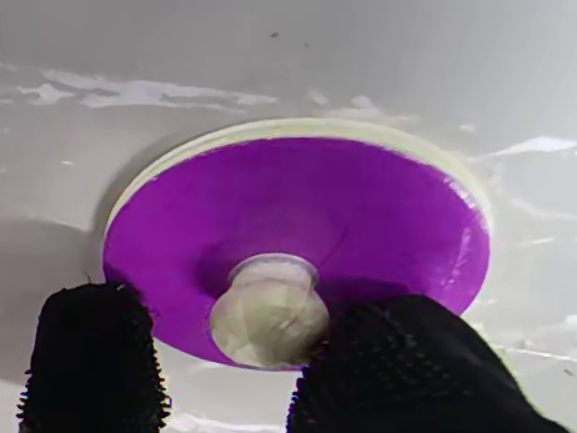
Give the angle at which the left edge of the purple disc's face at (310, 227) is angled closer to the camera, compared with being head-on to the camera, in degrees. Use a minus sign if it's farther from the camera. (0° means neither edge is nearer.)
-2
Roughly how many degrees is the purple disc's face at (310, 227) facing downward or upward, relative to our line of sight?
41 deg down
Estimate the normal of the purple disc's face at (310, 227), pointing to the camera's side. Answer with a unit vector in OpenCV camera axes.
(-0.04, 0.65, -0.76)
